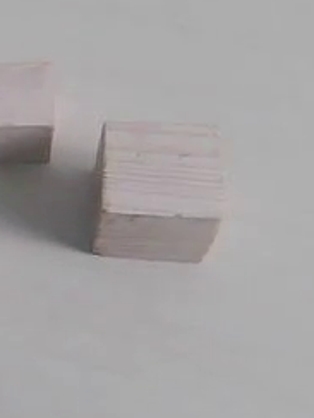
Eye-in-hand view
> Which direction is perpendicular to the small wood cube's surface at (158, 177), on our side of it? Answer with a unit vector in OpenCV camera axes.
(0.13, -0.44, -0.89)
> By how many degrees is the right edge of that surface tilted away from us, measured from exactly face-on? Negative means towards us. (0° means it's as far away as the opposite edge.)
8
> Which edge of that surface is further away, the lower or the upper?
upper
